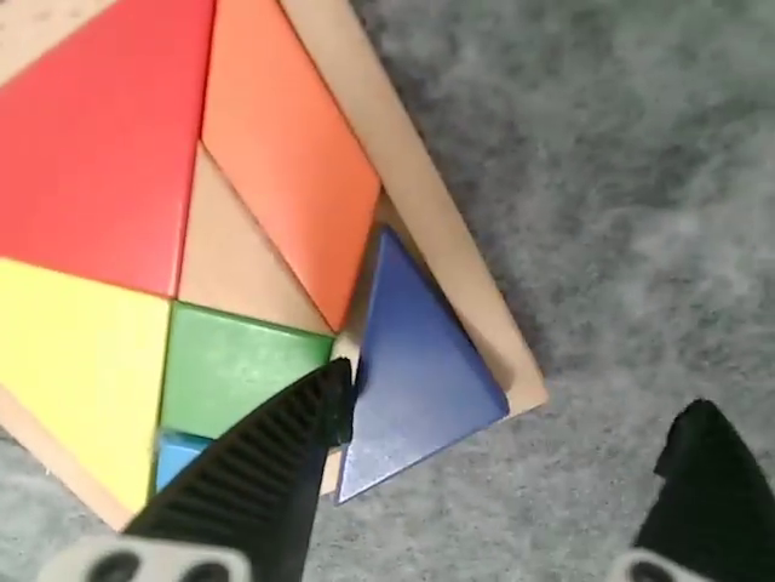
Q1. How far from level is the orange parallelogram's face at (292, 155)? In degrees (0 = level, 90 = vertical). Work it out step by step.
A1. Normal (right, down, forward): (-0.07, 0.41, -0.91)
Up: (-0.07, 0.42, -0.91)
Result: 0°

